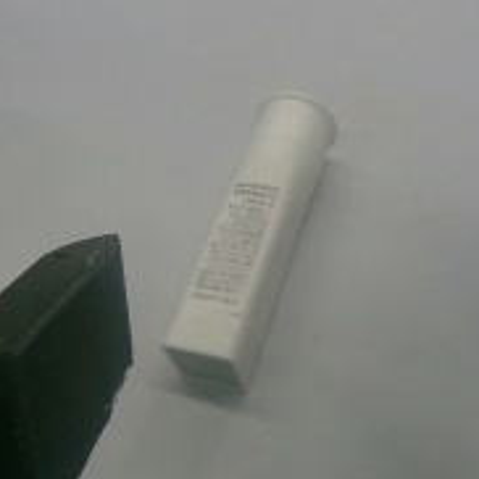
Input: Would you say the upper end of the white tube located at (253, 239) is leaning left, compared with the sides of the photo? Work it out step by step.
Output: Ends: upper (305, 95); lower (201, 381)
Result: No
